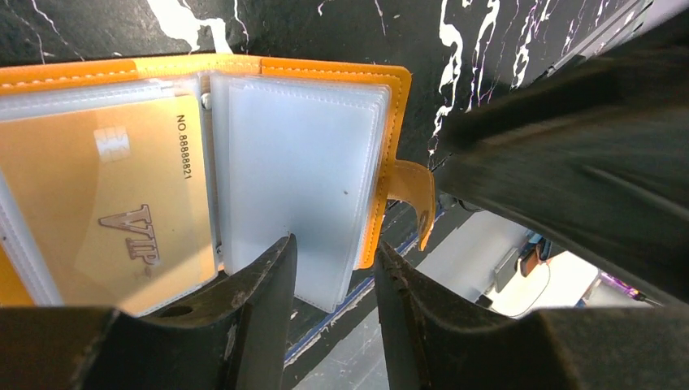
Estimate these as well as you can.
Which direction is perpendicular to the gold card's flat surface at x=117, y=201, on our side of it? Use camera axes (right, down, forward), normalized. x=0.74, y=0.41, z=-0.53
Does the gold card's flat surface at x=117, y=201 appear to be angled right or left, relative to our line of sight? Right
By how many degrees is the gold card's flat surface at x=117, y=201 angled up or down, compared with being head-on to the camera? 27 degrees down
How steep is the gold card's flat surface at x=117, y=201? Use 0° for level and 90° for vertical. 6 degrees
